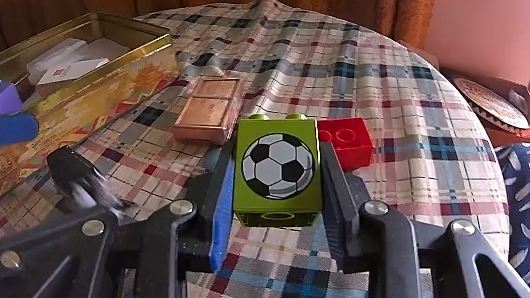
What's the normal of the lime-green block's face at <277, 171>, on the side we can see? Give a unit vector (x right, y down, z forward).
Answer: [-0.07, -0.41, -0.91]
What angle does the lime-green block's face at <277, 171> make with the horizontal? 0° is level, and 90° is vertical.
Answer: 21 degrees.
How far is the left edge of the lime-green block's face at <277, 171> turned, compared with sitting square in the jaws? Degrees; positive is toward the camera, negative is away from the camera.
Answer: -3
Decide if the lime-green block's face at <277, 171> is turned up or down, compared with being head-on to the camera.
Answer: Up.
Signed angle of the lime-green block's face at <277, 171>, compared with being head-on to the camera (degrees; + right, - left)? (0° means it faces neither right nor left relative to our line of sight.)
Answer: -2
